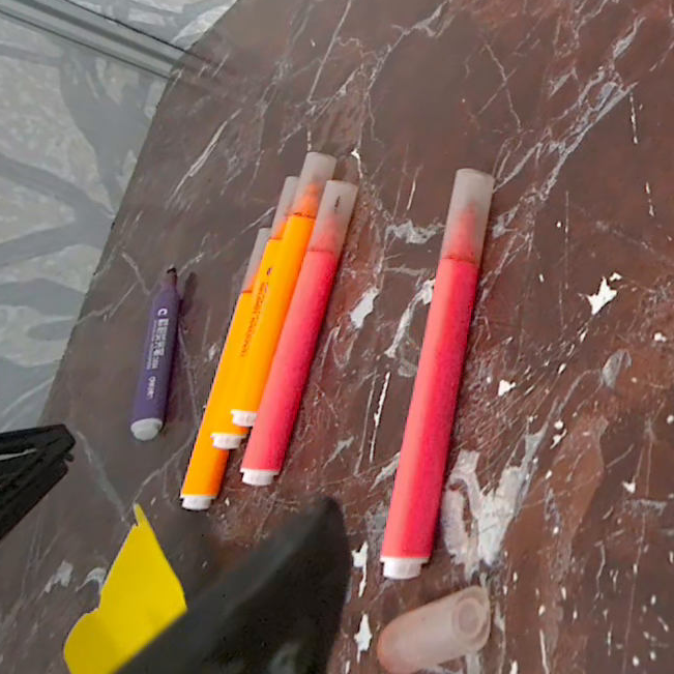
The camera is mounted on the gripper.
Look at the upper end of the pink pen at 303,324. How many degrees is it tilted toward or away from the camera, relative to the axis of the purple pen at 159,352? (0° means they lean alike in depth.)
Toward the camera by 31 degrees
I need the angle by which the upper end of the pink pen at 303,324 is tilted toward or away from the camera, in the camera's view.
Away from the camera by 7 degrees
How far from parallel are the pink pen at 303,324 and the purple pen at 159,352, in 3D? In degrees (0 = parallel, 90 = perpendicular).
34 degrees
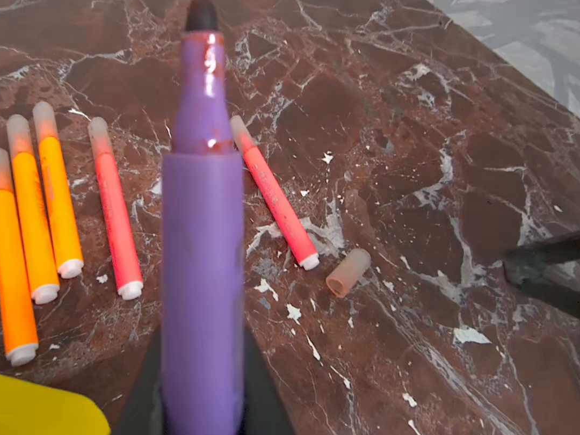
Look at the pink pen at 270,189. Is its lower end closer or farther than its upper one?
Closer
